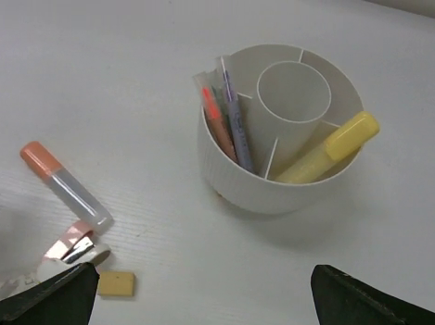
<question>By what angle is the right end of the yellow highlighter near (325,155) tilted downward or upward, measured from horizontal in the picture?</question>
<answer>37 degrees upward.</answer>
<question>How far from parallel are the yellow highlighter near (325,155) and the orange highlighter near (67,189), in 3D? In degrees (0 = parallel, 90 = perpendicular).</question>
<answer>84 degrees.</answer>
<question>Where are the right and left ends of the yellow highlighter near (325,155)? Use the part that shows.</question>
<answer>(374,117) and (281,188)</answer>
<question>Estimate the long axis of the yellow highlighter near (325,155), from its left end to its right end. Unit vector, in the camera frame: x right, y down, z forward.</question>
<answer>(0.70, -0.62, -0.35)</answer>
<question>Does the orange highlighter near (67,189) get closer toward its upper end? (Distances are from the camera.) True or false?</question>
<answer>False.</answer>
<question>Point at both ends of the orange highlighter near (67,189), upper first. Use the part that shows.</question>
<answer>(25,145) and (106,229)</answer>
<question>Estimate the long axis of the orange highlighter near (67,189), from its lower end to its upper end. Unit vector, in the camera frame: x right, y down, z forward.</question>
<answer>(-0.71, -0.70, 0.13)</answer>
